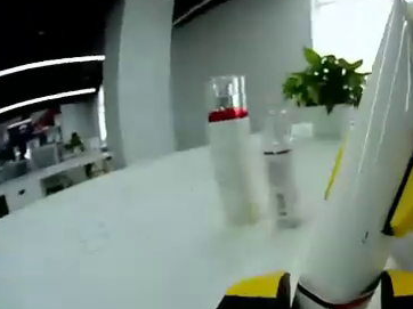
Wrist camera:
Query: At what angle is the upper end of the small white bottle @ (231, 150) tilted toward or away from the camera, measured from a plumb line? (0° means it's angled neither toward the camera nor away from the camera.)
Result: 3° away
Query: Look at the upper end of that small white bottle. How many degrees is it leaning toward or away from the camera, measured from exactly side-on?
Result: 5° toward
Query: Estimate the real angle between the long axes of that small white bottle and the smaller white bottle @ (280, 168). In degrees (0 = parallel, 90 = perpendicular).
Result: 1°
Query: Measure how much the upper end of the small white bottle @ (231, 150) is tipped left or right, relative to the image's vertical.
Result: 6° left
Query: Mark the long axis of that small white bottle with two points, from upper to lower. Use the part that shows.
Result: (226, 75) and (242, 225)
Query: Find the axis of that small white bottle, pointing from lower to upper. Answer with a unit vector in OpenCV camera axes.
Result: [-0.13, -0.99, -0.08]
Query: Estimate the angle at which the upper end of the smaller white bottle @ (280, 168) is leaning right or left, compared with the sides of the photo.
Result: 5° left
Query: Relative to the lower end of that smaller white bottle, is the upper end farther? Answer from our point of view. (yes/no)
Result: No
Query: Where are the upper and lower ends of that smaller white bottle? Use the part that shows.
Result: (276, 108) and (285, 228)
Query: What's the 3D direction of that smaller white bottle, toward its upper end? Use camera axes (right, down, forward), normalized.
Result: [-0.11, -0.99, -0.09]
